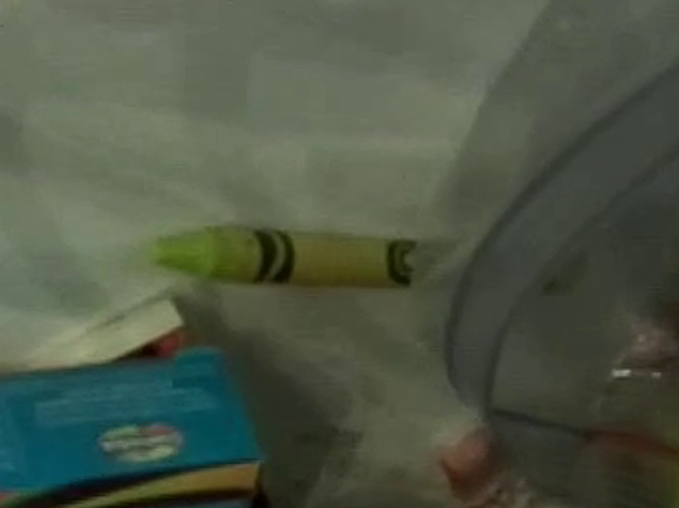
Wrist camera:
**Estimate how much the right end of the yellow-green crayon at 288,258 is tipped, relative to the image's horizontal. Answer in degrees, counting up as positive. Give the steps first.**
Ends: right 419,263; left 153,252
Result: -2

